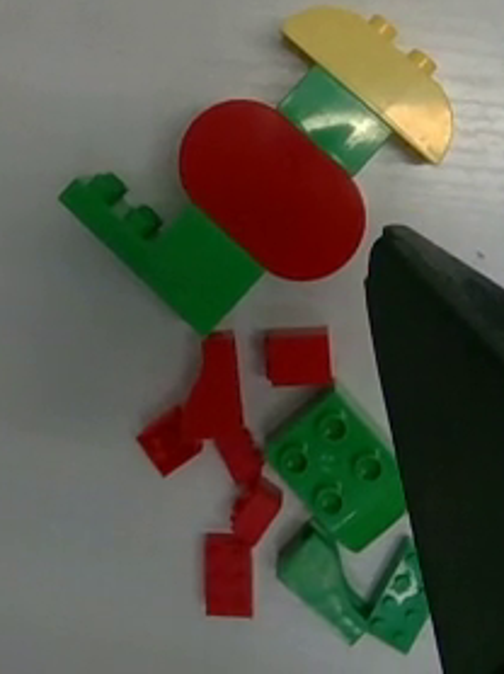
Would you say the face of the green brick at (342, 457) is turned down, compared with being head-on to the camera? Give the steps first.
Normal (right, down, forward): [-0.07, 0.16, -0.98]
Result: Yes.
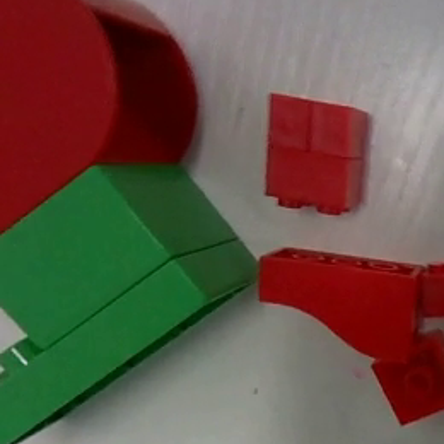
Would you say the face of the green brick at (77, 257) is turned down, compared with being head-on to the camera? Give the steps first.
Normal (right, down, forward): [-0.36, 0.09, -0.93]
Result: Yes.
